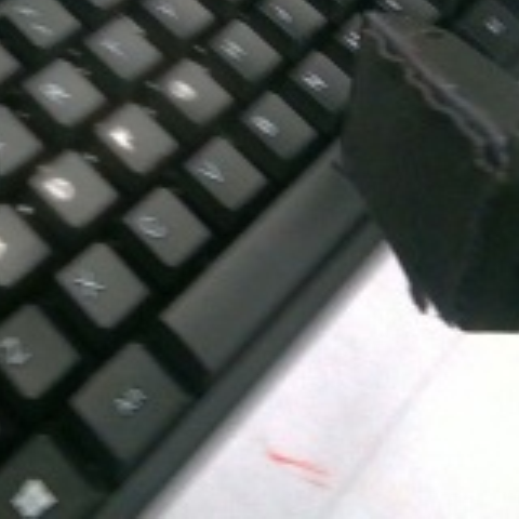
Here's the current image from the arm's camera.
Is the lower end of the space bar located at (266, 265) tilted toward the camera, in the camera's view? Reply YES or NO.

YES

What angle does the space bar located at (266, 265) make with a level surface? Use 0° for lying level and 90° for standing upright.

1°

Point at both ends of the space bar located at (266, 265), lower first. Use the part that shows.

(173, 362) and (359, 168)

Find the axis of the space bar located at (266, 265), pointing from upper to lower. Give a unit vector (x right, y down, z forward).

[-0.62, 0.64, -0.46]

